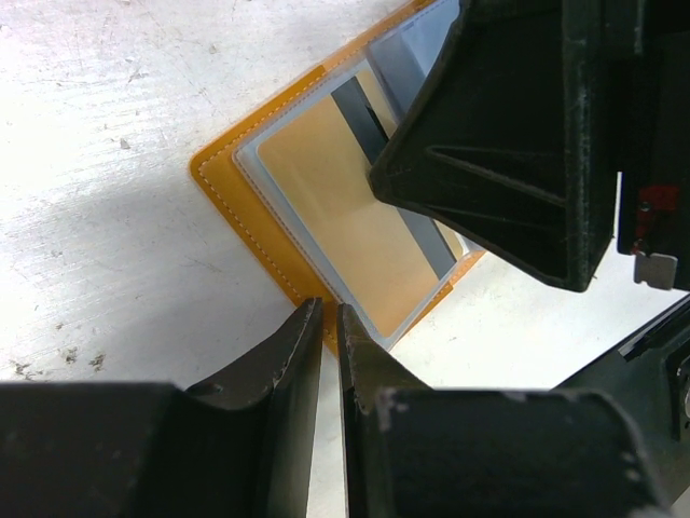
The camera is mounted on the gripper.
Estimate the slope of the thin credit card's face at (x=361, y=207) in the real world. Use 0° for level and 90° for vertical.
1°
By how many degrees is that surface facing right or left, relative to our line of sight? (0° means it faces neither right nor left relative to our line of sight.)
Right by 31°
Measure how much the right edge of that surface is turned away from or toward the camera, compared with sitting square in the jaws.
Away by 29°
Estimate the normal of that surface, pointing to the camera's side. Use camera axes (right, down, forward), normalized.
[0.48, 0.12, -0.87]
